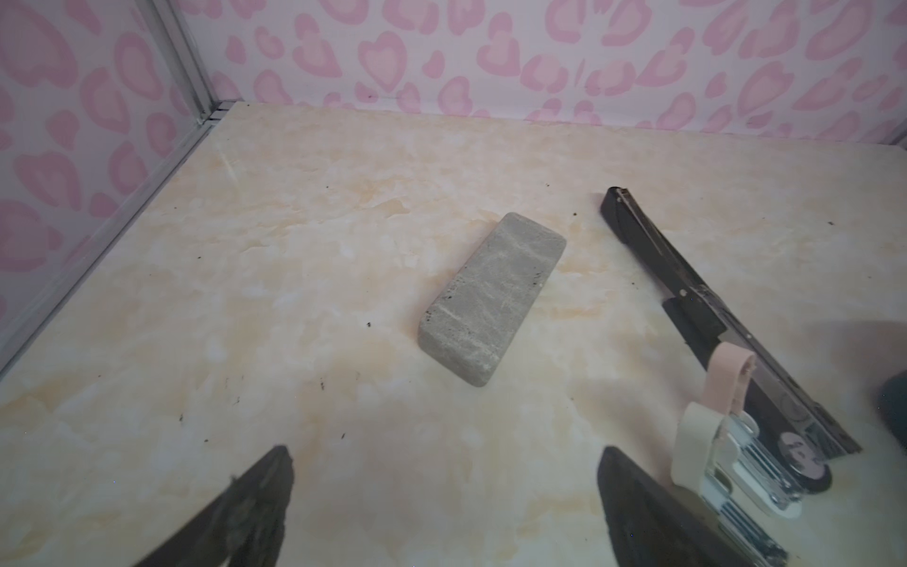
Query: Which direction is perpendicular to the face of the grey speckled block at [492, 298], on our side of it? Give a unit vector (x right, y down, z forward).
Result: x=0.10, y=-0.61, z=-0.78
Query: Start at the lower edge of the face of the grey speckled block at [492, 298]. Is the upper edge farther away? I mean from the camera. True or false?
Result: True
